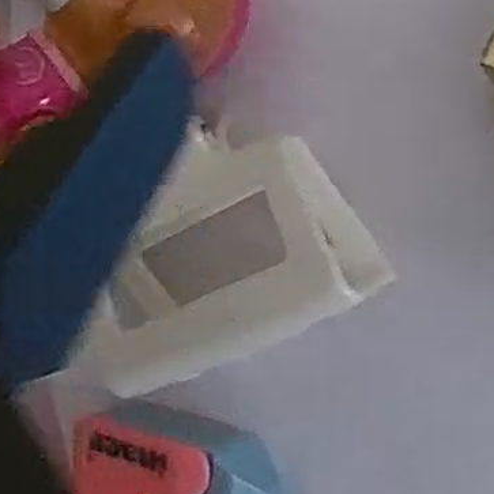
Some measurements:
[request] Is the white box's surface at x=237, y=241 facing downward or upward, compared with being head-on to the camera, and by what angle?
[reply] 16° upward
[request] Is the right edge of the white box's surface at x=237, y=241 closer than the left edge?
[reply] yes
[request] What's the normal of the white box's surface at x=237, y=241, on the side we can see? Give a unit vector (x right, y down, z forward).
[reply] (-0.50, -0.23, -0.84)
